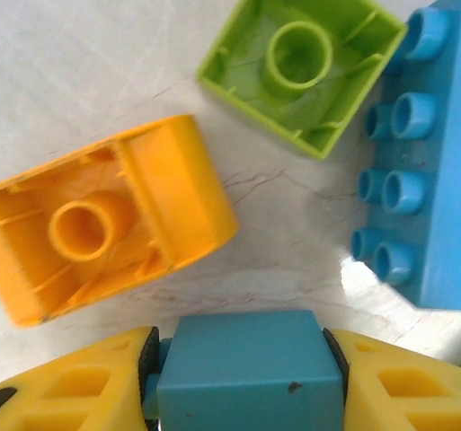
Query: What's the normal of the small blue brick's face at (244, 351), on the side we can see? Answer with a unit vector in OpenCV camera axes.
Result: [-0.05, -0.99, -0.15]
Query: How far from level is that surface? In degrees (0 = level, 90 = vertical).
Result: 89°
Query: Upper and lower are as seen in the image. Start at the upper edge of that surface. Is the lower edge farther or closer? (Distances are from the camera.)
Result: closer
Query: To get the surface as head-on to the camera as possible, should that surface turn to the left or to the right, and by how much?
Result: turn it right by 5°
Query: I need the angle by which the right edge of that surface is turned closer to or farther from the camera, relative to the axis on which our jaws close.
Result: closer by 2°
